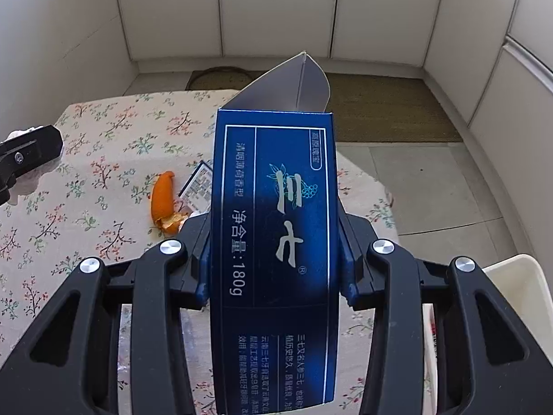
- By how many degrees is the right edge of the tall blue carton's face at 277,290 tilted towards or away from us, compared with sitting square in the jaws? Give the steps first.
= Normal (right, down, forward): x=0.11, y=-0.06, z=-0.99
Line between the fingertips: x=1.00, y=0.00, z=0.00
Result: 6° away from us.
